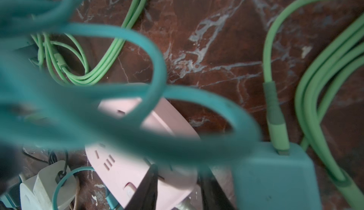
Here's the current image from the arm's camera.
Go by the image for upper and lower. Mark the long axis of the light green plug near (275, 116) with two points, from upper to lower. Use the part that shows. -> (268, 81) and (282, 154)
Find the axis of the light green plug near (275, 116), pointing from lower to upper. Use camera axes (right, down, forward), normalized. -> (-0.09, -0.99, 0.10)
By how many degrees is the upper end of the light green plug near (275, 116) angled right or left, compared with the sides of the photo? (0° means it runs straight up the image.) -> 11 deg left.
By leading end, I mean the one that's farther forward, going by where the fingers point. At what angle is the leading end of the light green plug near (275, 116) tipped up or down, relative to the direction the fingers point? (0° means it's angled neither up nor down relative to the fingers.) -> 54 deg up.
